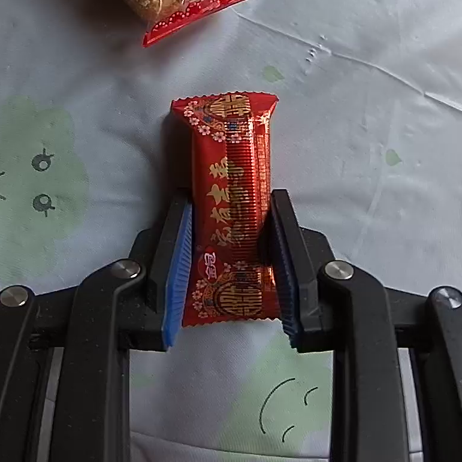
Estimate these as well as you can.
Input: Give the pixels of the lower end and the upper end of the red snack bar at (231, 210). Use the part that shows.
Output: (232, 327) and (229, 92)
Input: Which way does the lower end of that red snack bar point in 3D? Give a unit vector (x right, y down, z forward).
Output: [0.01, 0.99, 0.16]
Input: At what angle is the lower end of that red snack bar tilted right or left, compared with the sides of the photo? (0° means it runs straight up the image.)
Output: Right by 1°.
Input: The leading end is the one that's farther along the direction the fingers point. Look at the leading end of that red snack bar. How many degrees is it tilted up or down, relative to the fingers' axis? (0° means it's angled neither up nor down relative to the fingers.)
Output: Up by 64°.
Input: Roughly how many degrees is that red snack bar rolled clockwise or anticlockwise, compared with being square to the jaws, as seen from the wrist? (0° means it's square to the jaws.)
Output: Anticlockwise by 1°.
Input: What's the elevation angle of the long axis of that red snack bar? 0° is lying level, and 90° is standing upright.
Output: 8°.
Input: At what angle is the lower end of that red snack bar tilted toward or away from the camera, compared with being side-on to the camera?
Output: Away from the camera by 6°.
